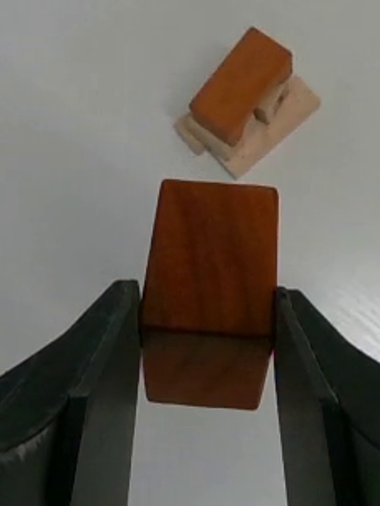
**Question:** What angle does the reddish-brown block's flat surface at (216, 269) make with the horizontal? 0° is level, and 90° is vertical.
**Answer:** 22 degrees.

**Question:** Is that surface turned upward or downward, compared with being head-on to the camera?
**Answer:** Up.

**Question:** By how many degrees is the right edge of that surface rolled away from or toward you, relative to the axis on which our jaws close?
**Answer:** 1 degree toward.

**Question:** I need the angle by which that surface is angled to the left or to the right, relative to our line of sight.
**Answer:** 1 degree left.

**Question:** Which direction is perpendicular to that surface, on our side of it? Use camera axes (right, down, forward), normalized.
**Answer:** (-0.05, -0.45, -0.89)

